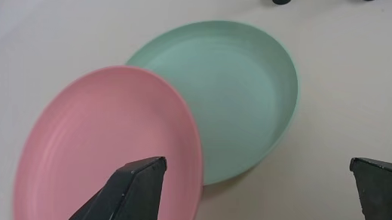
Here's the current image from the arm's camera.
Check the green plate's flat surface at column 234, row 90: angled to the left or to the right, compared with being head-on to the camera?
to the left

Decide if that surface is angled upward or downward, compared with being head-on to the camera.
upward

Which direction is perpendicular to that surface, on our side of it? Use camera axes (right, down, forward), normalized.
(-0.29, -0.53, -0.79)

